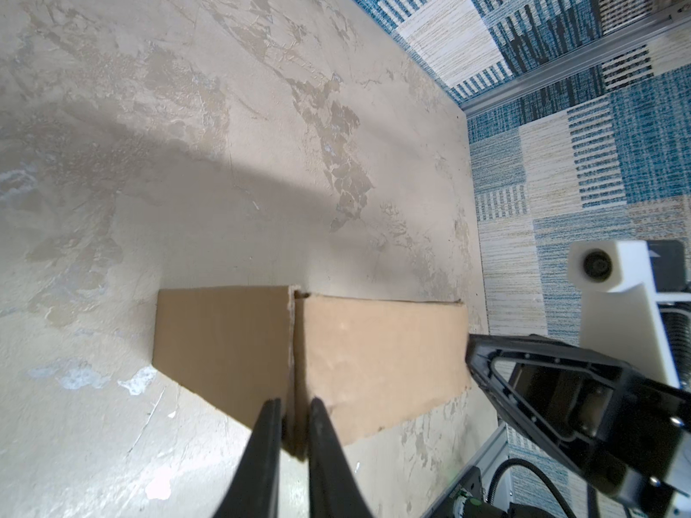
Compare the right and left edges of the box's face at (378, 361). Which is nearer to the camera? the left edge
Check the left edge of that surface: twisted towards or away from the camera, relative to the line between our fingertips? towards the camera
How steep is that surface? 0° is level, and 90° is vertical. 3°
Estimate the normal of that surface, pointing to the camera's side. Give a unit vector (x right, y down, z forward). x=0.80, y=-0.07, z=-0.59
